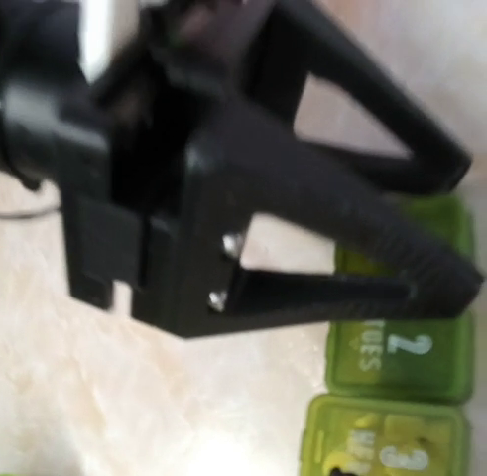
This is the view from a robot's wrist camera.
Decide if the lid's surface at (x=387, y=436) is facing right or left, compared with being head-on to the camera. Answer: left
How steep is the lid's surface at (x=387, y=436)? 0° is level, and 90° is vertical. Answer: 1 degree
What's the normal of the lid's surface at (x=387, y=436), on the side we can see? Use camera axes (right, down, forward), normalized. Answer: [-0.56, -0.34, -0.75]
